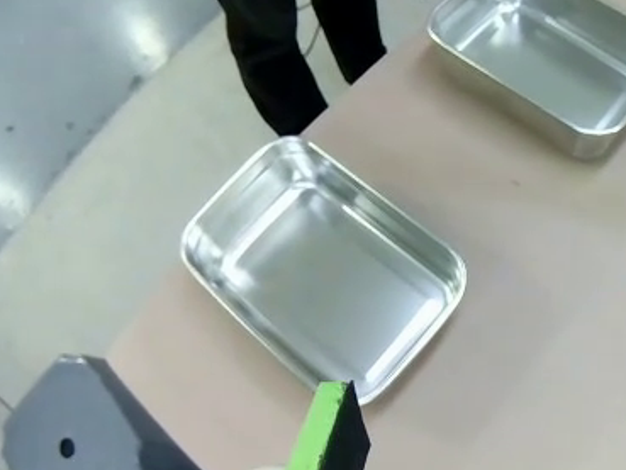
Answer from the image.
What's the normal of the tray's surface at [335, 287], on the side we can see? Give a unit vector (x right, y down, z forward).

(-0.23, -0.37, -0.90)

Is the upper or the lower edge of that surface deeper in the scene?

The upper edge

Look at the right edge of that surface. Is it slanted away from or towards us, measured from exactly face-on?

Towards us

